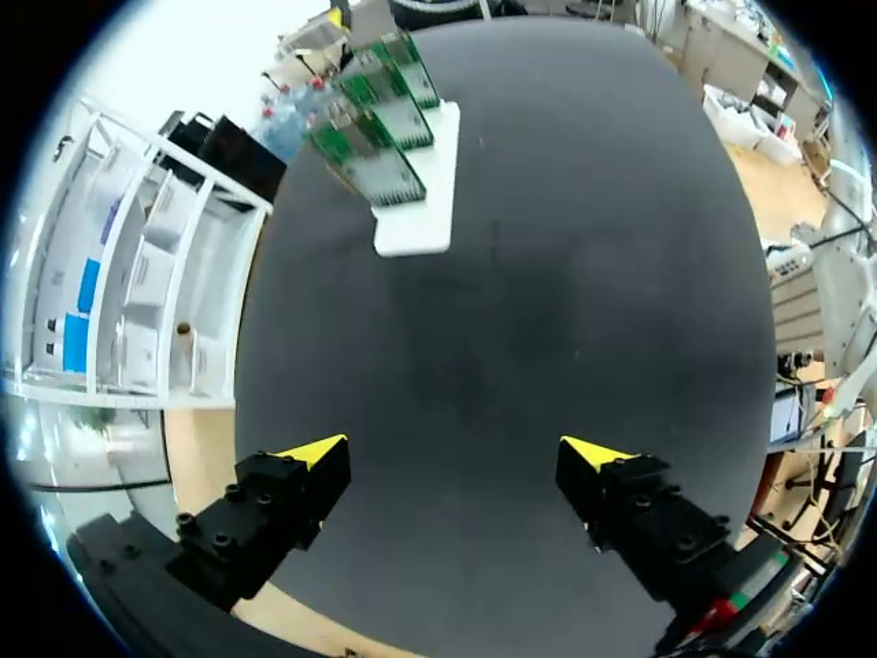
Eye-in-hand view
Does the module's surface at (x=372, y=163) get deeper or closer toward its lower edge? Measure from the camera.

deeper

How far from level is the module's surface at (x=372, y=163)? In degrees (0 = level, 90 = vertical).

87 deg

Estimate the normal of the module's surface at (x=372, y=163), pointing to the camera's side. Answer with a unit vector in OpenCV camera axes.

x=-0.01, y=0.97, z=-0.23

